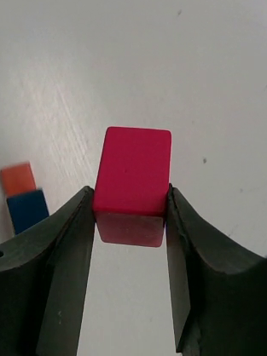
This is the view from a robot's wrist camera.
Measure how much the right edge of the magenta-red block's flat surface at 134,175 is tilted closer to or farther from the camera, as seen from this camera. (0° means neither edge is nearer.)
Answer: Closer by 1°
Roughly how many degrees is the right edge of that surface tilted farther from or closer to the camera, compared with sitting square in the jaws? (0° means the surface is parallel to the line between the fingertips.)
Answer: Farther by 1°
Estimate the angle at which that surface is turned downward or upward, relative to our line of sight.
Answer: Up by 25°
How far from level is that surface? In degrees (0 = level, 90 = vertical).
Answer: 32°
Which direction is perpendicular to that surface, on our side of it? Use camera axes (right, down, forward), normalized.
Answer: [-0.01, -0.42, -0.91]
